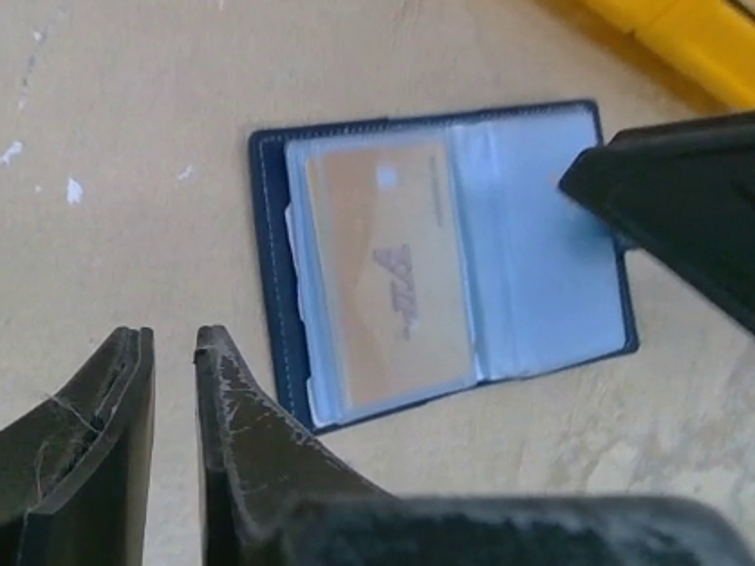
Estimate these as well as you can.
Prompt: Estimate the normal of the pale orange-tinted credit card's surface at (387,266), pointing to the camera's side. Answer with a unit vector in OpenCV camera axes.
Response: [0.59, 0.00, -0.81]

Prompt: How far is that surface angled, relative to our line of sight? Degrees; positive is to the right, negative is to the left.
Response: 37

